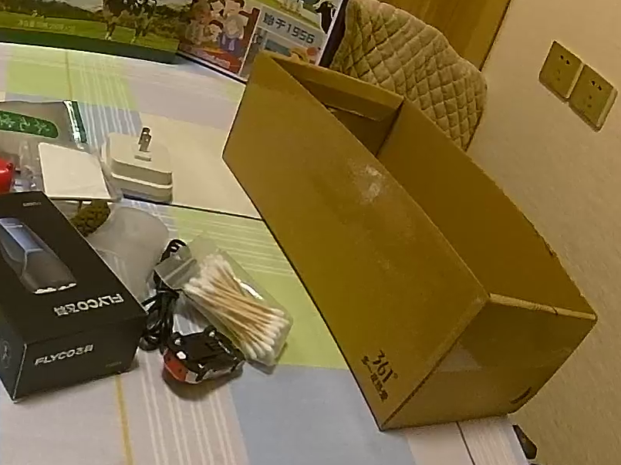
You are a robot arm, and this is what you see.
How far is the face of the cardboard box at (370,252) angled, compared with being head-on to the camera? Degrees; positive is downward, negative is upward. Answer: -4
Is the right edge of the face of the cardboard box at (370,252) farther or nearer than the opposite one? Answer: nearer
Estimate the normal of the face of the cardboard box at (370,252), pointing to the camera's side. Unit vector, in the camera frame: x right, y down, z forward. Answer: (-0.78, -0.05, -0.62)
